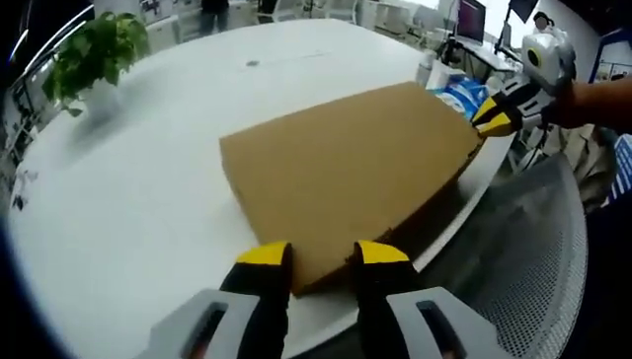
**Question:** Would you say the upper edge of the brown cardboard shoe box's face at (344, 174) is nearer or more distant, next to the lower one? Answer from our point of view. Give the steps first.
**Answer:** Normal (right, down, forward): (0.05, -0.59, -0.81)
Result: More distant.

